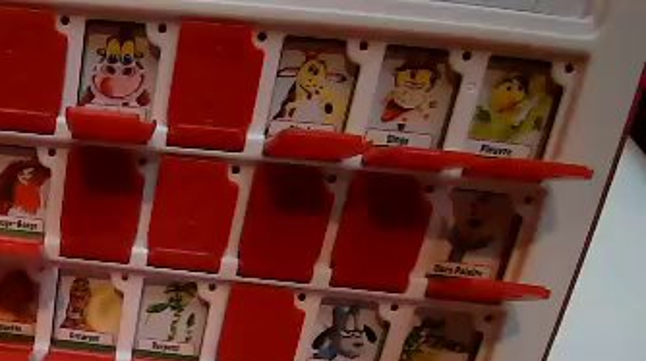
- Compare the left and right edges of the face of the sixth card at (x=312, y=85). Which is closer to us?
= left
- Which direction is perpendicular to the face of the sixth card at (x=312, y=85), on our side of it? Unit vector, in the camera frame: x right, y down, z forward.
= x=0.24, y=0.18, z=-0.95
